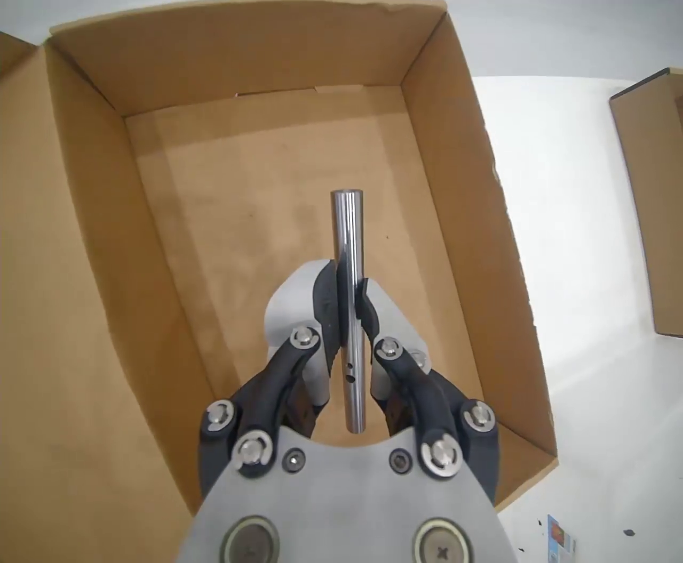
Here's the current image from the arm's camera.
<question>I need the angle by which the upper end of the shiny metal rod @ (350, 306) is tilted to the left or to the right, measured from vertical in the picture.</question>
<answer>Left by 2 deg</answer>
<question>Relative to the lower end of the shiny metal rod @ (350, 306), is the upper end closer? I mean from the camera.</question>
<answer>Yes</answer>
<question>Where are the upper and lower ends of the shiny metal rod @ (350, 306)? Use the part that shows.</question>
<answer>(345, 189) and (355, 433)</answer>
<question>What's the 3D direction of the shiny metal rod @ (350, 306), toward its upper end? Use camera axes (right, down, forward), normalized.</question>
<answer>x=-0.05, y=-0.97, z=-0.23</answer>
